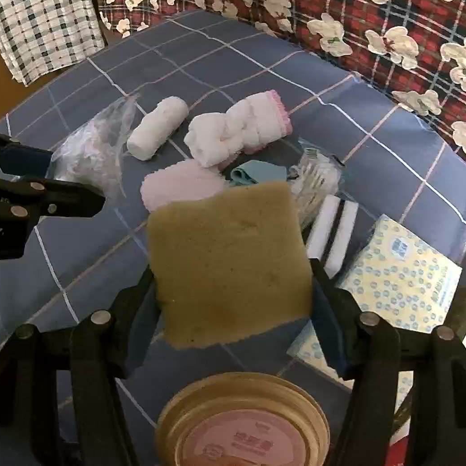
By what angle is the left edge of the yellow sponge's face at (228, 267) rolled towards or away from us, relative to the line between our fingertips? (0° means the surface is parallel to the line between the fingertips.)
1 degree away from us
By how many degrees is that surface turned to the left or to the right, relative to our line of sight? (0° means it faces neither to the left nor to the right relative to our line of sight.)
1 degree to the left
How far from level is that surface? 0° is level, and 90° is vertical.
12 degrees
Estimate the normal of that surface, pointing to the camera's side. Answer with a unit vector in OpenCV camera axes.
(-0.01, -0.16, -0.99)
